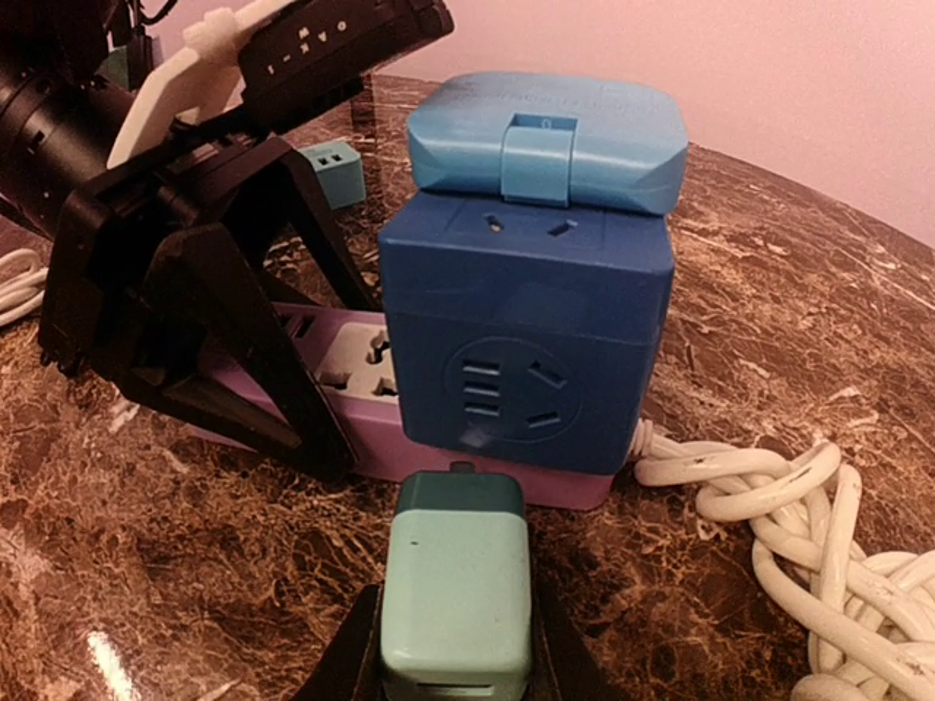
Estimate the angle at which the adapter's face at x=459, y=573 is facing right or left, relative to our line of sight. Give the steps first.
Normal (right, down, forward): [0.02, -0.84, -0.54]
Result: 1 degree right
